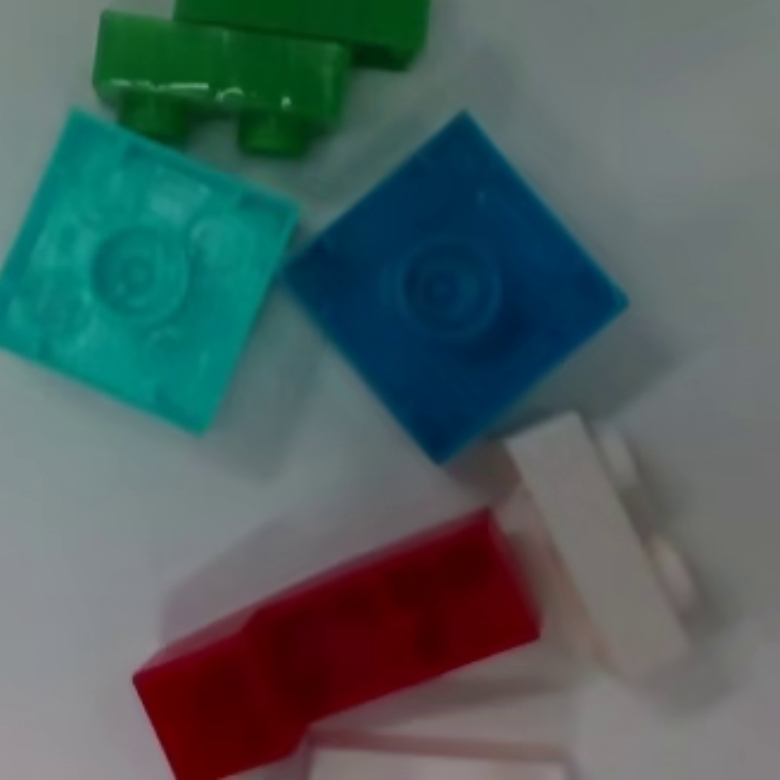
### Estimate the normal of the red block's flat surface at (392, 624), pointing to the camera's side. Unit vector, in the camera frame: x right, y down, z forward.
x=0.08, y=0.03, z=-1.00

